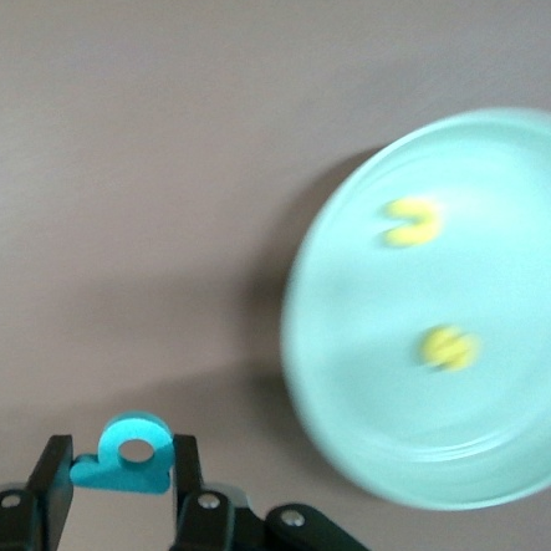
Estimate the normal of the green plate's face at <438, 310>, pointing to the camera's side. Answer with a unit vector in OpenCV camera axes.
(0.35, 0.10, -0.93)
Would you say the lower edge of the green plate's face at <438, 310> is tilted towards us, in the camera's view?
no
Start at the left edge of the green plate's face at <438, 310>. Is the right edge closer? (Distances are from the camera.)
no
